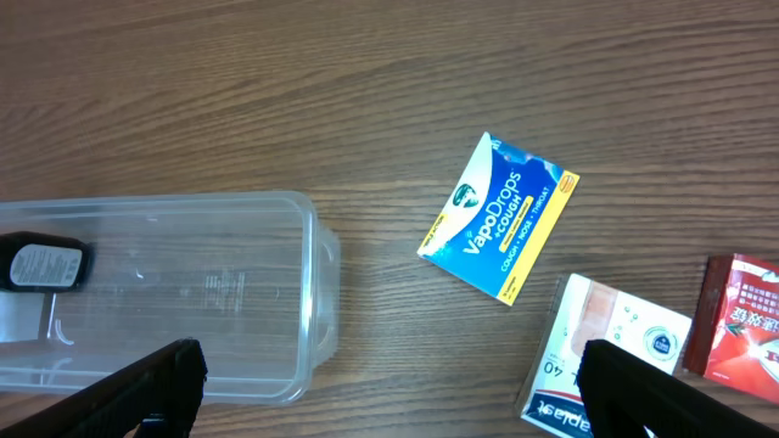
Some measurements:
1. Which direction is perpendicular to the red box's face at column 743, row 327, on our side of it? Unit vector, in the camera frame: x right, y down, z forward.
(-0.15, -0.20, -0.97)
